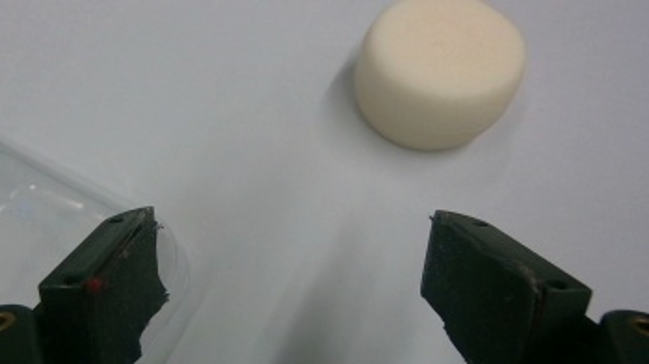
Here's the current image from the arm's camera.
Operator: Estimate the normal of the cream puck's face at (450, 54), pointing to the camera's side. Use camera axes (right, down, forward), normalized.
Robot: (0.14, -0.47, -0.87)
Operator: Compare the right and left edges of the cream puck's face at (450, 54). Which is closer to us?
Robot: the left edge
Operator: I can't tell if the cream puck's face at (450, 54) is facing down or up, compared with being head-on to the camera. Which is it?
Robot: up
